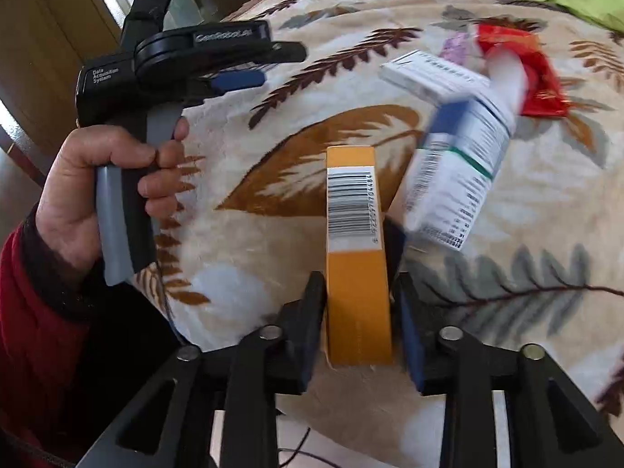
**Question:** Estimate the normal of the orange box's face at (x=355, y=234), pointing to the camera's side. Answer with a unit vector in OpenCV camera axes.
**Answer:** [-0.16, -0.38, -0.91]

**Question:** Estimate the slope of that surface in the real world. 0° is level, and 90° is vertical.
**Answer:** 10 degrees

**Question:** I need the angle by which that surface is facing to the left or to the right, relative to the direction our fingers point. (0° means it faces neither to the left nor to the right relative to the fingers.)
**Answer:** 1 degree to the left

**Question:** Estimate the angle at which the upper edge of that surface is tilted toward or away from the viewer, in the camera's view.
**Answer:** 22 degrees away from the viewer

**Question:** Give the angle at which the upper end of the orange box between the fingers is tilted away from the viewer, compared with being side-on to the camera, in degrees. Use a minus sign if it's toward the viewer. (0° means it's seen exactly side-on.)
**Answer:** 20

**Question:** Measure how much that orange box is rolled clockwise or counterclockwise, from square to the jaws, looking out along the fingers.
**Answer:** 3 degrees counterclockwise

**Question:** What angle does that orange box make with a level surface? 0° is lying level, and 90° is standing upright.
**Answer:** 4 degrees

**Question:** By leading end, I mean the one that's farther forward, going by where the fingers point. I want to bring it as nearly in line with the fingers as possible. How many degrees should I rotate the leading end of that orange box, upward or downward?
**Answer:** turn it 48 degrees downward

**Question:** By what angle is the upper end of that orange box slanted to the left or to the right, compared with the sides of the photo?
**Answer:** 2 degrees to the left

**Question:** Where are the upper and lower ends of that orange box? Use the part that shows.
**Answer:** (x=351, y=144) and (x=360, y=366)

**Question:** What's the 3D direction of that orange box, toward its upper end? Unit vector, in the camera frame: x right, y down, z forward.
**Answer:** [0.03, -0.93, 0.36]

